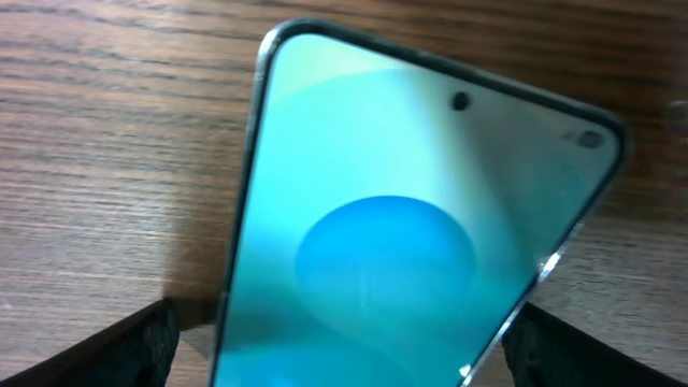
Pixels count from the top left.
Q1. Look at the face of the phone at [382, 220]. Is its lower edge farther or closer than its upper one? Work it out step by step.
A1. Normal (right, down, forward): [-0.03, 0.38, -0.93]
Result: farther

